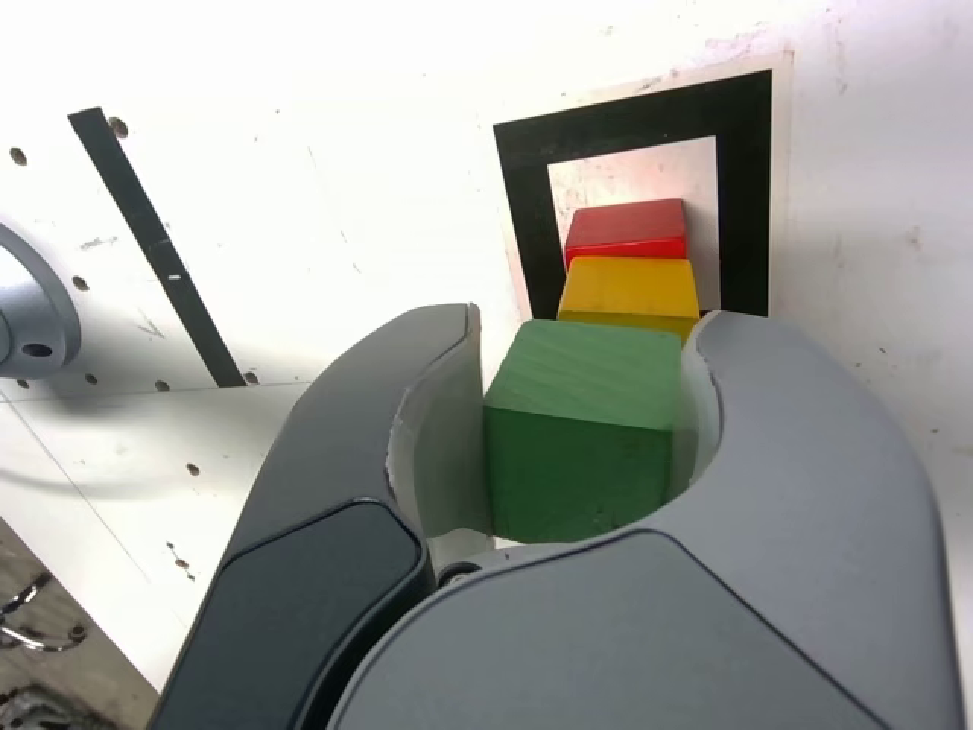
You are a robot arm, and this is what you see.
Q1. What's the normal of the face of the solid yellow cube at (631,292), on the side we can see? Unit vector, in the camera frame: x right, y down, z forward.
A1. [-0.10, -0.82, -0.56]

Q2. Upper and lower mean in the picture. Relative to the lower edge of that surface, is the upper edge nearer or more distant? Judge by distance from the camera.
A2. more distant

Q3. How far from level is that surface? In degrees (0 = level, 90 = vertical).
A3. 88°

